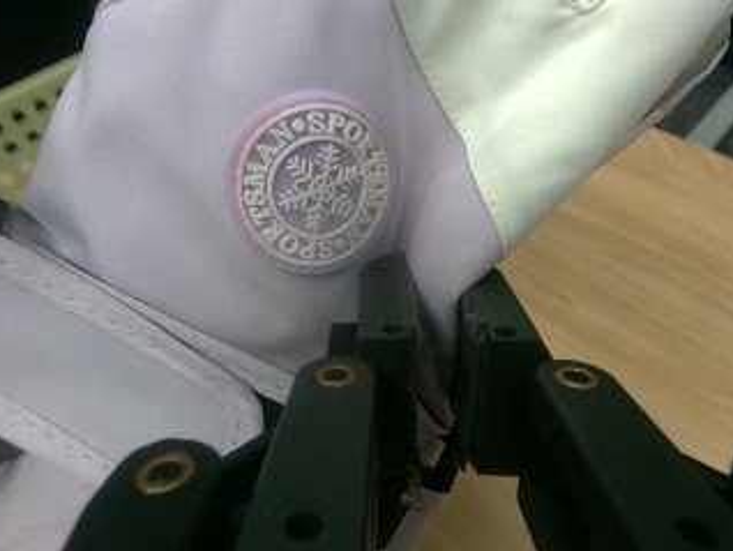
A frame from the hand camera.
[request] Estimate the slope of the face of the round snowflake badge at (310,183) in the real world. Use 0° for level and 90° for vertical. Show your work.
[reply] Normal (right, down, forward): [0.15, 0.33, -0.93]
Up: [-0.05, -0.59, -0.81]
Result: 56°
